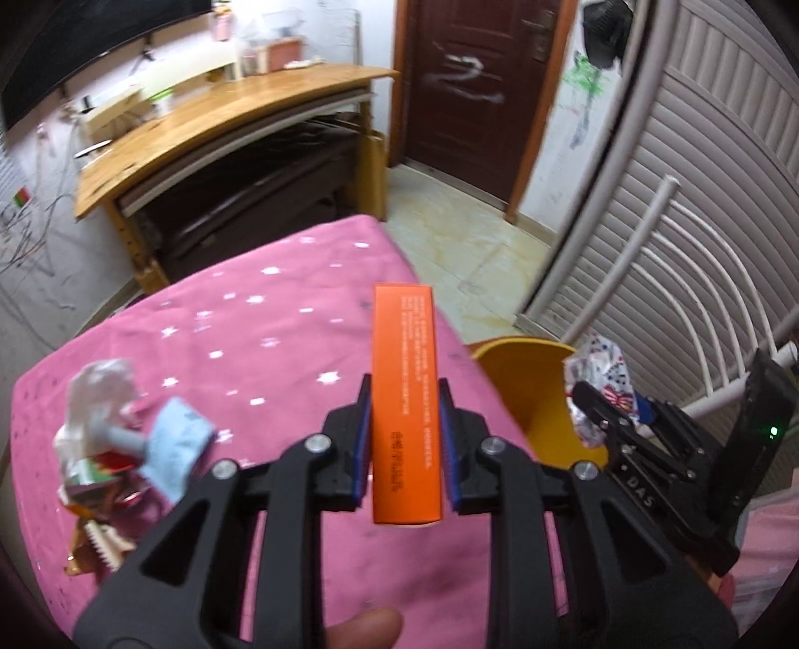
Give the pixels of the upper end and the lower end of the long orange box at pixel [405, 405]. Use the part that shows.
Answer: [401, 283] and [409, 524]
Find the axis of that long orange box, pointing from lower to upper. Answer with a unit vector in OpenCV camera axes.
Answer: [-0.02, -0.90, 0.43]
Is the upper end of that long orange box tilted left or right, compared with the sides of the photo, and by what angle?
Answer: Left by 2 degrees.
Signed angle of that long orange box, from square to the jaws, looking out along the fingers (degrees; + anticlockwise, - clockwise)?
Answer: 2
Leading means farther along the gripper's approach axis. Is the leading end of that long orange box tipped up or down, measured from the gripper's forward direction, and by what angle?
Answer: Up by 47 degrees.
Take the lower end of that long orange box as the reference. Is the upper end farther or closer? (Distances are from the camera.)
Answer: Farther.
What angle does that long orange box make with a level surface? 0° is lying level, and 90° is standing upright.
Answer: 8 degrees.
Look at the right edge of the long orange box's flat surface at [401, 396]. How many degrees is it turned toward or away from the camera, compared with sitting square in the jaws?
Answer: Away from the camera by 1 degree.
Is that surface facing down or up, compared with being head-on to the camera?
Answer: Up.
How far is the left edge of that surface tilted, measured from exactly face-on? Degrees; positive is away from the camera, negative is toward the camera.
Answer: -2
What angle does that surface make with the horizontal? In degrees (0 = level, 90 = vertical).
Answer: 8 degrees.
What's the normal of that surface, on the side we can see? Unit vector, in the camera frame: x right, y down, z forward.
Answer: [0.02, -0.43, -0.90]
